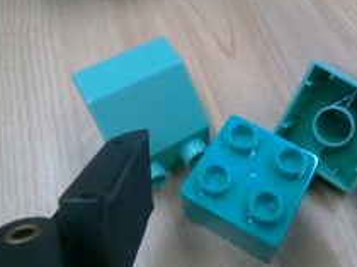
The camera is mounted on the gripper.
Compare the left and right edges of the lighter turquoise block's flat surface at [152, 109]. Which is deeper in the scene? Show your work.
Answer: Normal (right, down, forward): (0.28, 0.17, -0.95)
Result: the right edge
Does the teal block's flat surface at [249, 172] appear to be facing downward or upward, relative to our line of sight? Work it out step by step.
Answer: Normal (right, down, forward): (-0.08, -0.47, -0.88)
Result: upward
